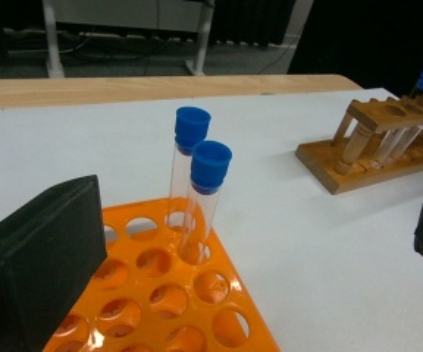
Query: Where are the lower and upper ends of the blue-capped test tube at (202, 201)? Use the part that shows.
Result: (188, 263) and (215, 141)
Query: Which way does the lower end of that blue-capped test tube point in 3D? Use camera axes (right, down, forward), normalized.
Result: x=-0.16, y=0.73, z=0.66
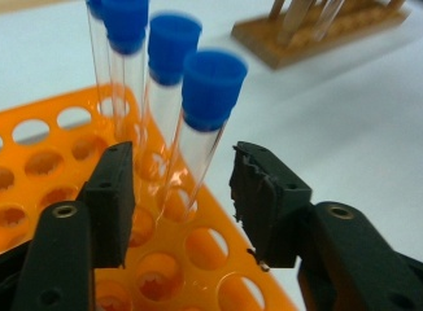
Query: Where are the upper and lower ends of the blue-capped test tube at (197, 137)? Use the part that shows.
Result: (220, 50) and (174, 220)
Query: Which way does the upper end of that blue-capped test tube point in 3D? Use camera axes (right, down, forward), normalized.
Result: x=0.22, y=-0.61, z=-0.76
